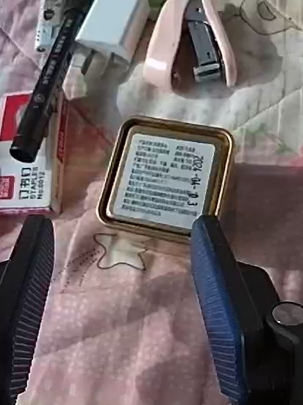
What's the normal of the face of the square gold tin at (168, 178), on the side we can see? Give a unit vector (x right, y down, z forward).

(-0.18, -0.24, -0.95)

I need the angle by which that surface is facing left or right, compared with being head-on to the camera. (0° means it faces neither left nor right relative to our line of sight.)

left by 9 deg

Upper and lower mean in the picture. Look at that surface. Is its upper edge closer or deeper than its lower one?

deeper

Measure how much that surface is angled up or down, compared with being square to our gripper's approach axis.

up by 41 deg

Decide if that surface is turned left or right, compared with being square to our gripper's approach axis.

left

